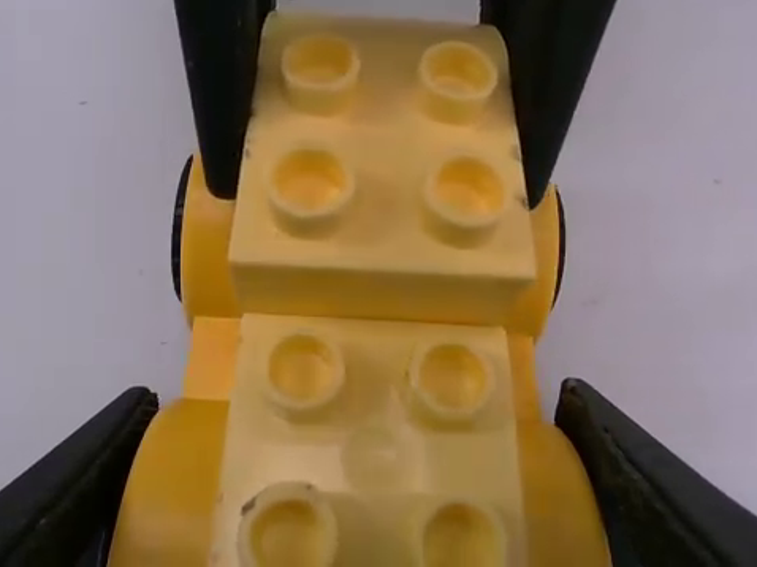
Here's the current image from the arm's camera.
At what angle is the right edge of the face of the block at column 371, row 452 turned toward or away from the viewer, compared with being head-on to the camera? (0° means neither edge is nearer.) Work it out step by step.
Normal (right, down, forward): x=0.11, y=-0.44, z=-0.89
Result: 6 deg away
